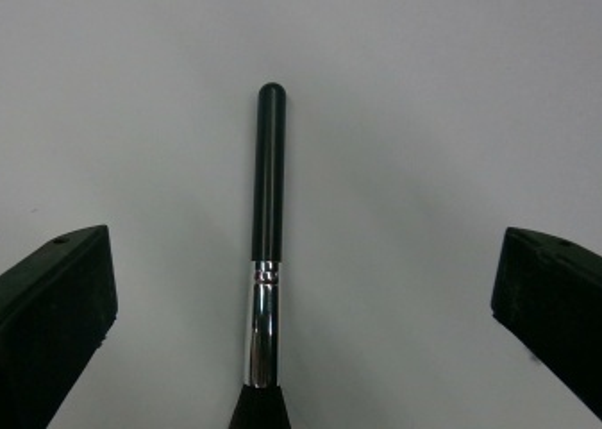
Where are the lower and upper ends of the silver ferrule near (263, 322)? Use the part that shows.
(259, 387) and (267, 262)
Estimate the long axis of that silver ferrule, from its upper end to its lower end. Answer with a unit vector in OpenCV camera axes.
[-0.04, 0.98, -0.18]
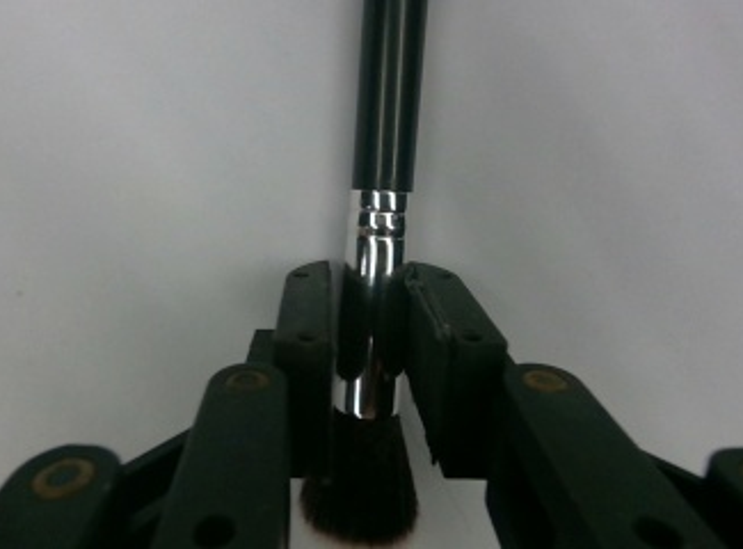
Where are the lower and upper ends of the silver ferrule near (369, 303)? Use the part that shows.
(361, 417) and (376, 191)
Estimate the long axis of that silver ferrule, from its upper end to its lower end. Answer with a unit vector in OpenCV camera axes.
[-0.07, 0.98, 0.16]
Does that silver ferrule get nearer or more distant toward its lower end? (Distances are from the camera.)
more distant
